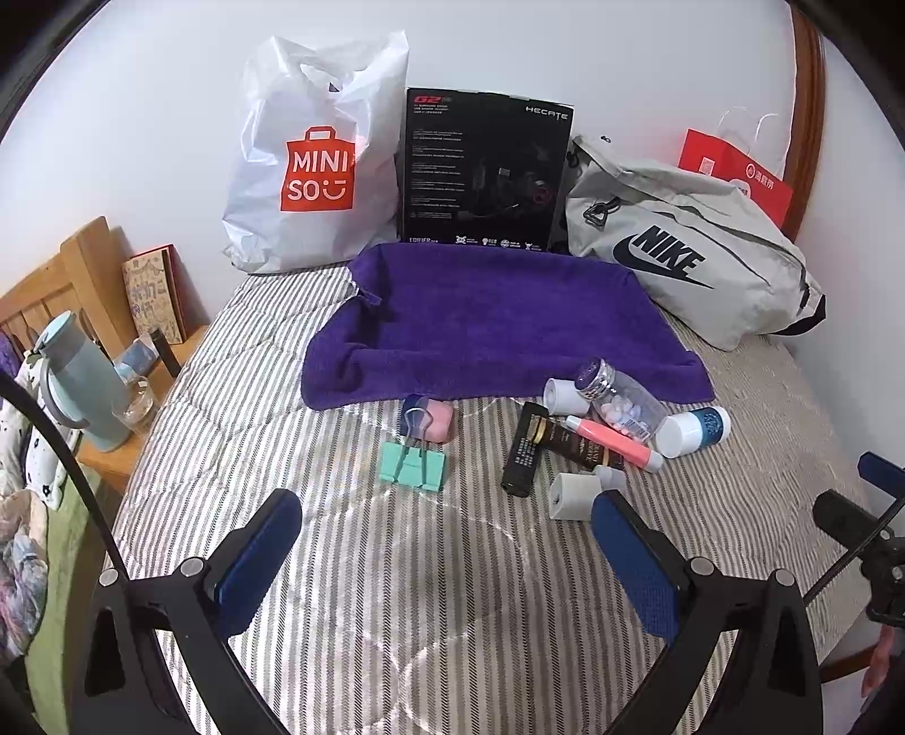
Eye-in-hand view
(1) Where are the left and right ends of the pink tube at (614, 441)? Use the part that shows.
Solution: (566, 417) and (661, 466)
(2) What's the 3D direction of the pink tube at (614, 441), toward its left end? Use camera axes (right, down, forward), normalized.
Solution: [-0.85, -0.41, 0.32]
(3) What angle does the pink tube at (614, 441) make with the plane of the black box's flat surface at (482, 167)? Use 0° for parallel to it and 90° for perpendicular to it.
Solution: 33°.
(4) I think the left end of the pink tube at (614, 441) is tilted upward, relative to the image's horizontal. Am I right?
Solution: Yes.
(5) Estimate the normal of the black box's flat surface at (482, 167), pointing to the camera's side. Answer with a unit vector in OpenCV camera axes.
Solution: [0.04, 0.68, -0.73]
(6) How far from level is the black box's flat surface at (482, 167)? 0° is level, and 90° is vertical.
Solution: 89°.
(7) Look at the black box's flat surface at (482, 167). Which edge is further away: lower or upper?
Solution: Lower.
